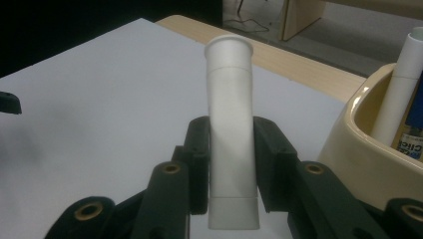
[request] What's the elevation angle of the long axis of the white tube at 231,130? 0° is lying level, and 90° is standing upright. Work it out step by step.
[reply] Ends: upper 228,34; lower 234,229
Axis, lower to upper (right, down, forward): [0.00, -0.94, 0.34]
Up: [-0.09, -0.68, -0.73]
Result: 23°.
